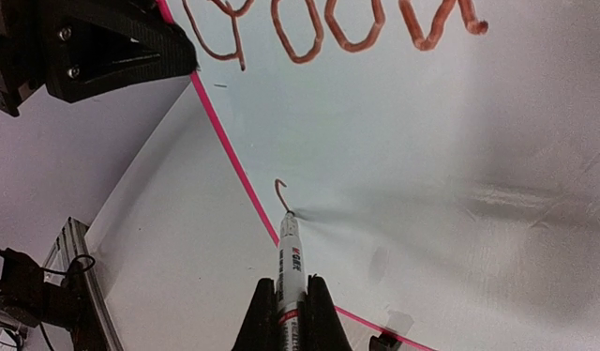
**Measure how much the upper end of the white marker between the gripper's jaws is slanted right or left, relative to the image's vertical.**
1 deg right

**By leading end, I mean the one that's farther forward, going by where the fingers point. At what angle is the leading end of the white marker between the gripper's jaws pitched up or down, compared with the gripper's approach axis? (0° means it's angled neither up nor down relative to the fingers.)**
17 deg down

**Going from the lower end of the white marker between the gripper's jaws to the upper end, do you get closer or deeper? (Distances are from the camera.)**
Deeper

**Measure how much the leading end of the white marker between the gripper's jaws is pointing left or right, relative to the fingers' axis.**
0 deg

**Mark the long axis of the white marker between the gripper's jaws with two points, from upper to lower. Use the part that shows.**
x=291, y=211 and x=289, y=350

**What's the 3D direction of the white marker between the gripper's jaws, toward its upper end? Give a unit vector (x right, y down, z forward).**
[-0.02, -0.30, 0.95]

